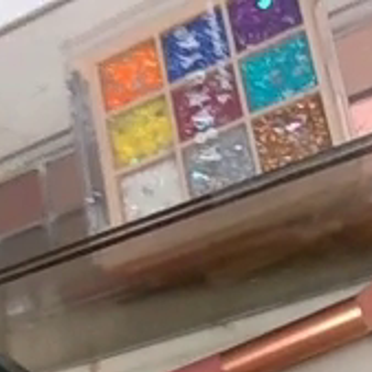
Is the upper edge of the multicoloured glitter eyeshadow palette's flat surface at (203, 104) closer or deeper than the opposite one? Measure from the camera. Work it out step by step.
Normal (right, down, forward): (-0.31, -0.47, -0.83)
Result: deeper
